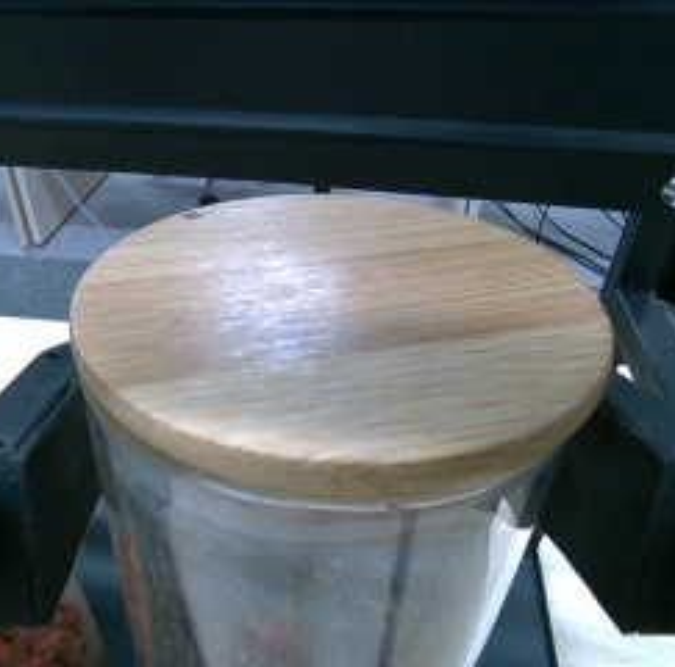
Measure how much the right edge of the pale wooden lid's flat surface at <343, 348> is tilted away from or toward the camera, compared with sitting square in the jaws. 1 degree toward the camera
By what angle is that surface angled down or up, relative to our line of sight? 53 degrees up
